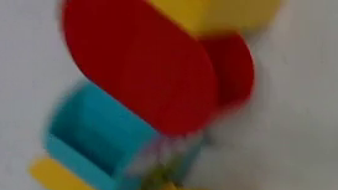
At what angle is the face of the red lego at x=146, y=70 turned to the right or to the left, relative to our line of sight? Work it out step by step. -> Normal (right, down, forward): (-0.53, 0.15, -0.83)
Result: 34 degrees left.
